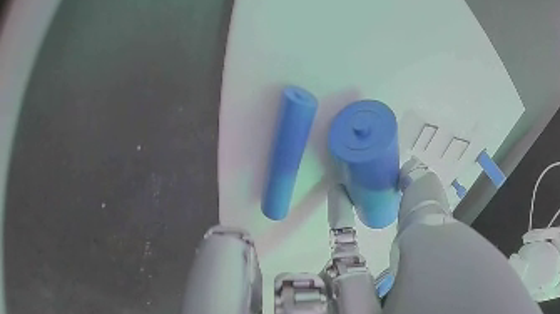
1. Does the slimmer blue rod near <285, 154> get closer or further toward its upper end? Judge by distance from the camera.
closer
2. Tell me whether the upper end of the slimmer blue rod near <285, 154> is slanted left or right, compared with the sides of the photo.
right
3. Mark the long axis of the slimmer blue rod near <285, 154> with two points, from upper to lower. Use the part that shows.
<301, 88> and <273, 220>
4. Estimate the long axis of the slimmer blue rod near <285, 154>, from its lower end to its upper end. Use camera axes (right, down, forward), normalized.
x=0.20, y=-0.83, z=-0.53
